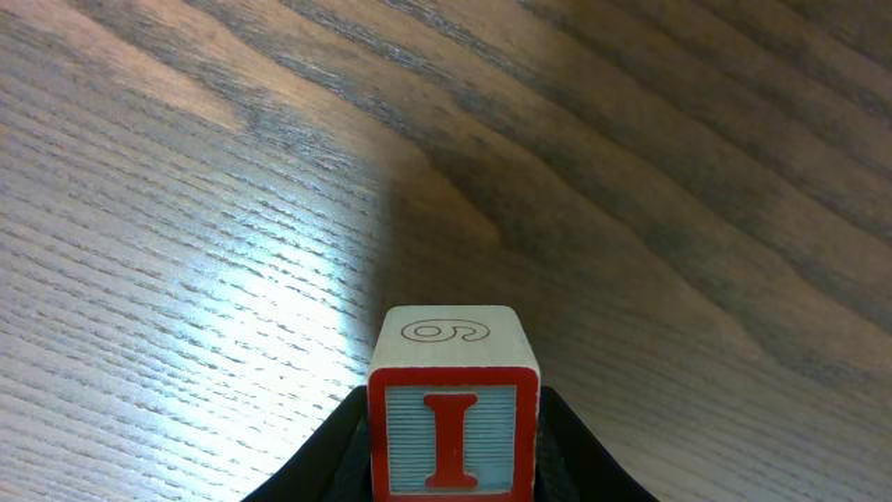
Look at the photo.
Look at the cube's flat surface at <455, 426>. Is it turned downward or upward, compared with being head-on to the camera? Down.
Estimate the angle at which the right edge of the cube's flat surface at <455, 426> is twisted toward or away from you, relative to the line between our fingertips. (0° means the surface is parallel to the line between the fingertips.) 1° away.
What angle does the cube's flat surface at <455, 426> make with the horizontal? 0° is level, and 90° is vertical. 8°.
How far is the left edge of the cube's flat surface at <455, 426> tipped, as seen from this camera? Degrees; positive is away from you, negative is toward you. -2
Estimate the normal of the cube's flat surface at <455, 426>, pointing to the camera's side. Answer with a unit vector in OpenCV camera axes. x=0.02, y=0.10, z=-0.99
